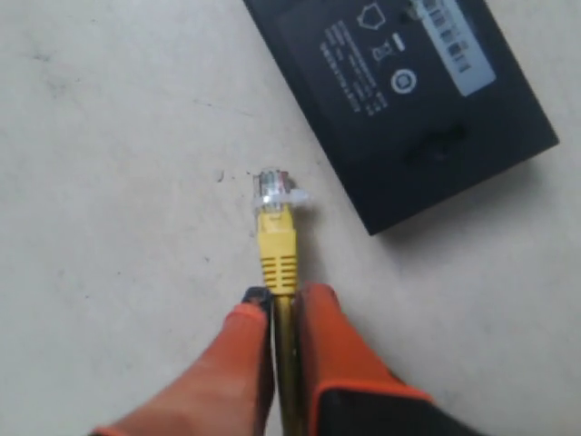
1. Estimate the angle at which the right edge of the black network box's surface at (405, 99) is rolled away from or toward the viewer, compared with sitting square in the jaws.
10° toward the viewer
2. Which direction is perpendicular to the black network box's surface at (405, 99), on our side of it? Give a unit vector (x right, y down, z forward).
(-0.15, 0.15, -0.98)
